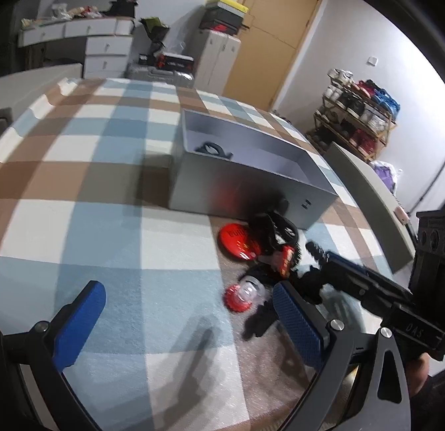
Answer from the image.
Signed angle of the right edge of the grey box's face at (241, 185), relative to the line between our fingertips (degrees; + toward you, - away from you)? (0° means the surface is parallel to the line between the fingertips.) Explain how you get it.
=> Normal (right, down, forward): x=0.17, y=0.75, z=-0.64
Line between the fingertips: x=0.98, y=0.01, z=0.17
Result: -4
